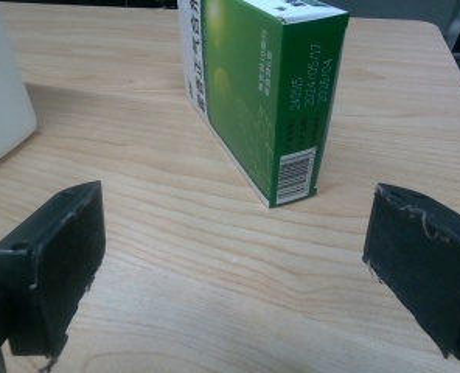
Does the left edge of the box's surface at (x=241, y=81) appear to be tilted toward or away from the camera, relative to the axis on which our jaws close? Away from the camera.
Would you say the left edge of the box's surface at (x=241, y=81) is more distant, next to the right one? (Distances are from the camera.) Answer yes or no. Yes.
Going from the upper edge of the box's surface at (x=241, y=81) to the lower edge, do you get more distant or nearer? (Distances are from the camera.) More distant.
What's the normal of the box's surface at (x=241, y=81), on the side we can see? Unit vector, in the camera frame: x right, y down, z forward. x=-0.91, y=0.27, z=-0.30
